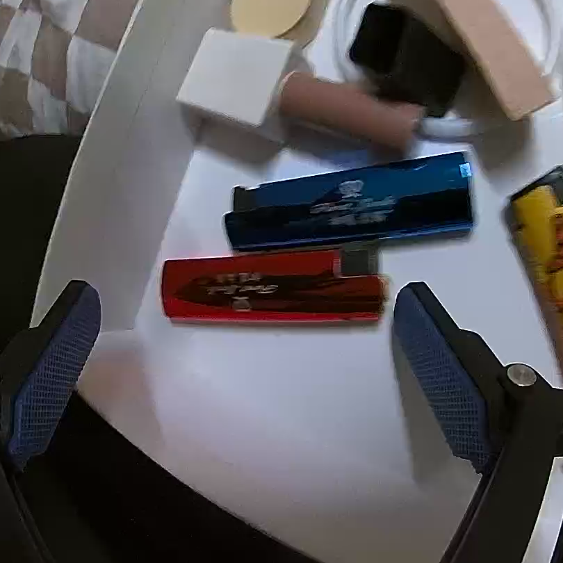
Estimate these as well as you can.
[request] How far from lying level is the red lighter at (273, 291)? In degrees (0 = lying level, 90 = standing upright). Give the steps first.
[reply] Ends: right (386, 291); left (160, 287)
Axis, left to right (right, down, forward): (0.92, 0.01, -0.39)
Up: (-0.36, 0.05, -0.93)
Result: 2°
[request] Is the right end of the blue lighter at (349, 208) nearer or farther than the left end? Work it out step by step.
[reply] Ends: right (474, 190); left (224, 224)
Axis, left to right (right, down, forward): (0.91, -0.05, -0.41)
Result: Nearer
